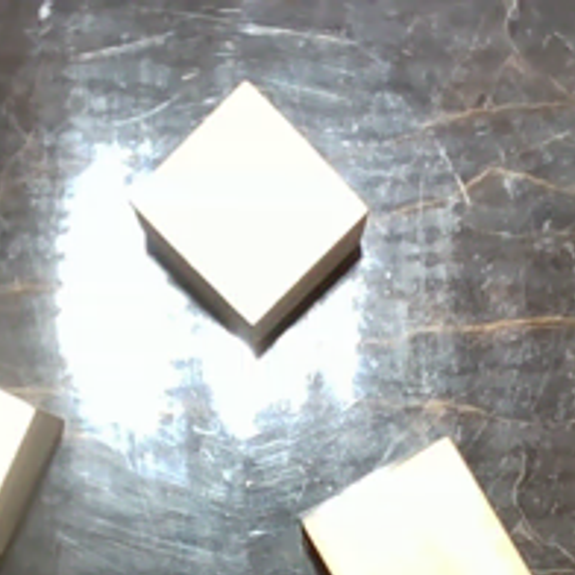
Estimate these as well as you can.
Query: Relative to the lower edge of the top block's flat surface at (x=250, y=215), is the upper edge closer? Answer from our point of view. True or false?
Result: false
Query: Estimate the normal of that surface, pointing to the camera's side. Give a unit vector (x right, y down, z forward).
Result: [0.00, -0.14, -0.99]
